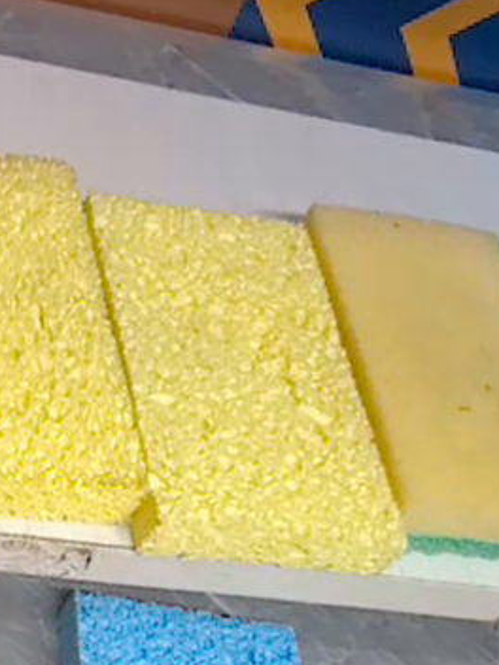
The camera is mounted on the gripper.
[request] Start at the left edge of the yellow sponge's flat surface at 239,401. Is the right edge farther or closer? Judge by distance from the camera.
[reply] Farther.
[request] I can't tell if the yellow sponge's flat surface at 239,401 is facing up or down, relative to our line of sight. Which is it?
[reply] Up.
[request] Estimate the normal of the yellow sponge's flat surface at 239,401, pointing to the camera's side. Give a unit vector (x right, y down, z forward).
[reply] [0.43, -0.67, -0.60]
